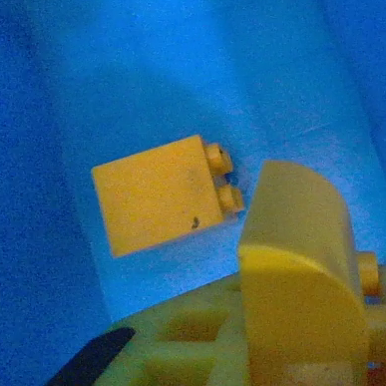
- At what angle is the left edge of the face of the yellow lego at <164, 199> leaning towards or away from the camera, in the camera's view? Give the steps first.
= Normal (right, down, forward): x=-0.25, y=-0.04, z=-0.97
Result: 18 deg away
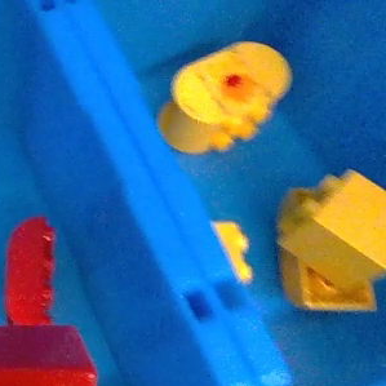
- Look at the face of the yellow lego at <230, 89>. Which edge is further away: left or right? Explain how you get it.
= Normal (right, down, forward): x=0.30, y=-0.39, z=-0.87
Result: right
